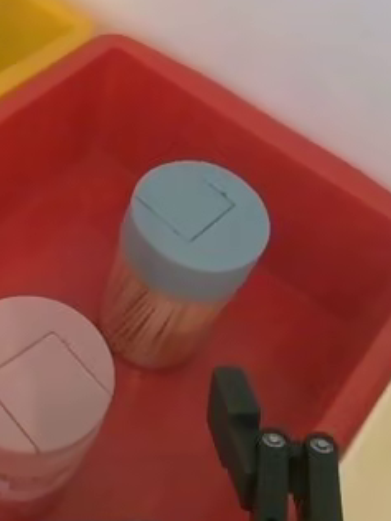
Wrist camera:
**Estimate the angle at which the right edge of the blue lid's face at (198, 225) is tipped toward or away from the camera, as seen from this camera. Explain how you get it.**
Normal (right, down, forward): (0.26, -0.53, -0.80)
Result: Away from the camera by 19 degrees

